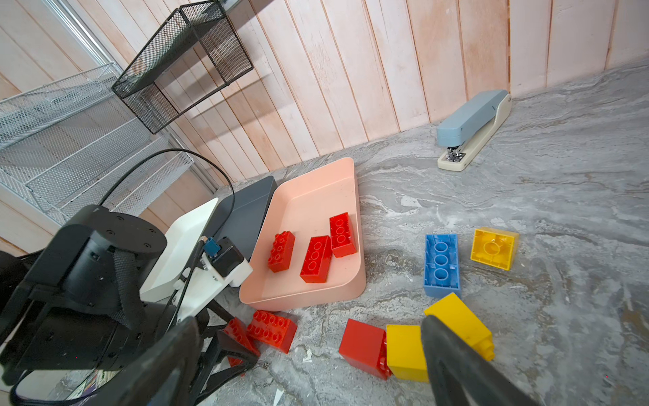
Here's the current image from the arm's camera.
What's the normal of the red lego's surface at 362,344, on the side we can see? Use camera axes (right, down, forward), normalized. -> [-0.43, -0.71, -0.56]
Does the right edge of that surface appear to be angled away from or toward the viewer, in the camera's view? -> Toward.
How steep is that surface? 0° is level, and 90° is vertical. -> 0 deg.
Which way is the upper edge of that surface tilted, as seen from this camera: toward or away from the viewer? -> Away.
